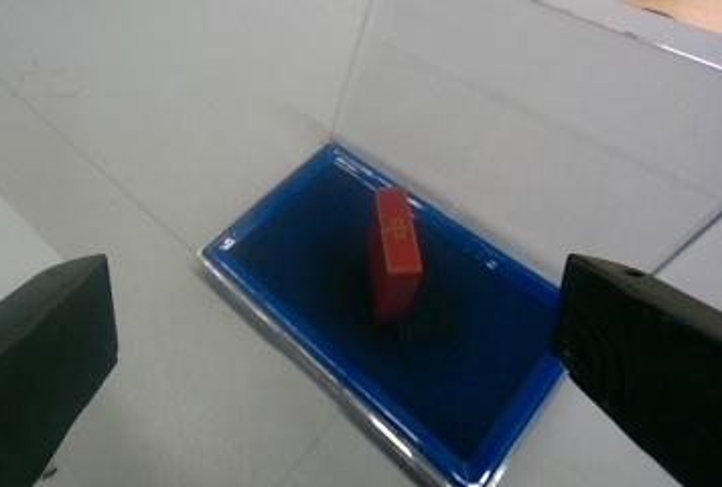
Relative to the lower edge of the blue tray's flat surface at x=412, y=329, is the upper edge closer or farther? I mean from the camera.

Farther

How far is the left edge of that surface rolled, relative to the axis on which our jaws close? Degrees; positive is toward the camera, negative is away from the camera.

-4

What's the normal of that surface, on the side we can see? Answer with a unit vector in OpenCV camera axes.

[0.07, -0.51, -0.86]

